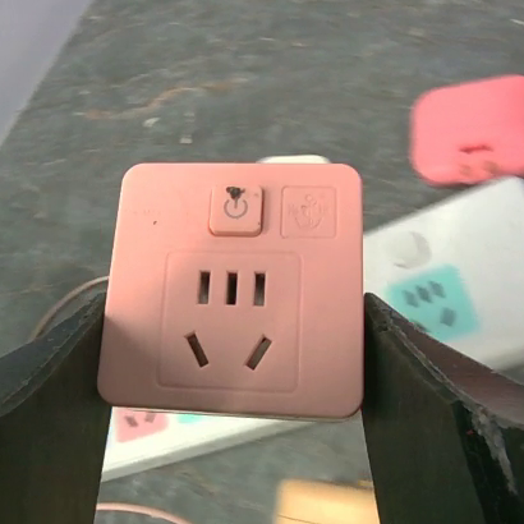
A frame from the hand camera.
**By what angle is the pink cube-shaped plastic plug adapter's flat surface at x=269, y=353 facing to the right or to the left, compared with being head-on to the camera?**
To the left by 5 deg

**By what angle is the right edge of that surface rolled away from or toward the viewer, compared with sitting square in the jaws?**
Toward the viewer by 7 deg

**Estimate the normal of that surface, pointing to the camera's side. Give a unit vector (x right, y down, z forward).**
(-0.09, -0.18, -0.98)

